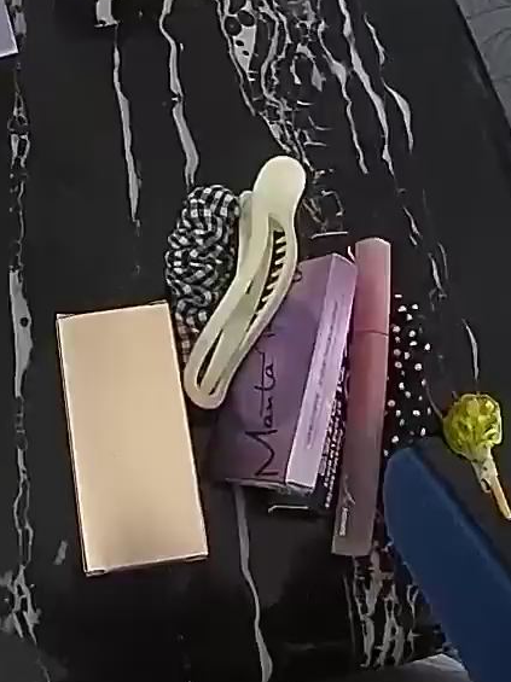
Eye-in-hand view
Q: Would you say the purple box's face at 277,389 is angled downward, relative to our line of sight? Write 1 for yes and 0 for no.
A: 0
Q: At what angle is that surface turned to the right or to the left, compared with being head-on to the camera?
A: 47 degrees left
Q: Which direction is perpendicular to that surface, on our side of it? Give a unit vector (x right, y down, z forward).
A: x=-0.72, y=-0.34, z=-0.60
